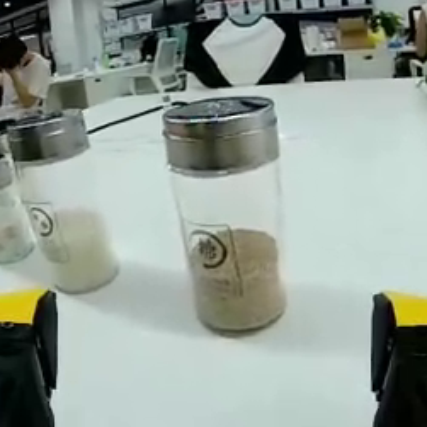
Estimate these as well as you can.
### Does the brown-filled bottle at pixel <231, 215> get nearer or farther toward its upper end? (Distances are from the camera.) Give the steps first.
Ends: upper <220, 97>; lower <241, 333>
Axis, lower to upper (right, down, forward): x=-0.10, y=-0.91, z=-0.41
Result: Nearer.

